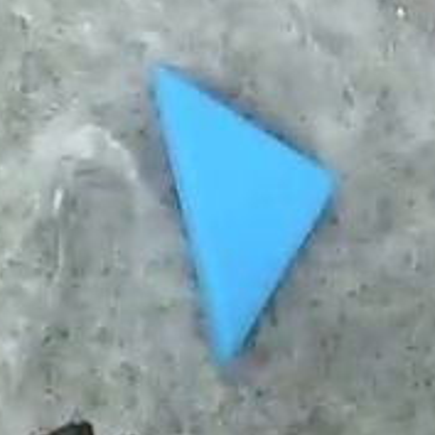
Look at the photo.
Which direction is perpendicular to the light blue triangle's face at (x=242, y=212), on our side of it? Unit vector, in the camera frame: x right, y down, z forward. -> x=0.08, y=-0.14, z=-0.99
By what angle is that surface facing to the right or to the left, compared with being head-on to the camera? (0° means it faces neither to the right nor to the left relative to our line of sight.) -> right by 6°
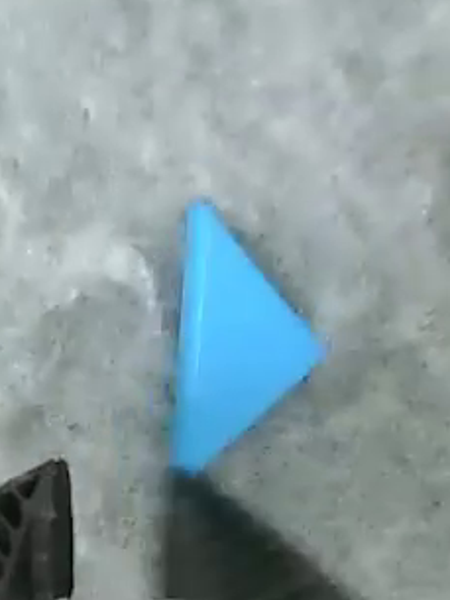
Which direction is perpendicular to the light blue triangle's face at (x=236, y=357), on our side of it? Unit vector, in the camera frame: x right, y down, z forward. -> x=0.25, y=0.03, z=-0.97
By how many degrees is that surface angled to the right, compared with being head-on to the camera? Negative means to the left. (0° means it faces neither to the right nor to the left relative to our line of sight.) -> 15
